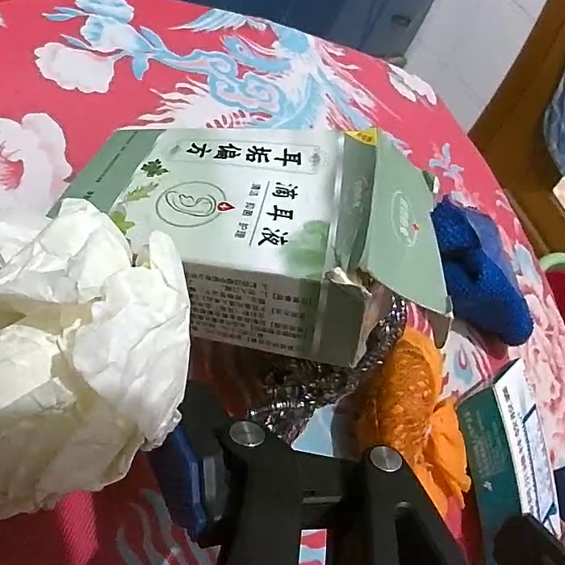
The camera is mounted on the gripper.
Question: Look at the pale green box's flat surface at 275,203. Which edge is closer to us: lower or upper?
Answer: The lower edge

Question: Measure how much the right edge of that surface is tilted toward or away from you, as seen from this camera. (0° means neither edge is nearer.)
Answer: 0 degrees

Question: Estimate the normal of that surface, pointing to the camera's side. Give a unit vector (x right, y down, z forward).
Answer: [0.04, -0.68, -0.73]

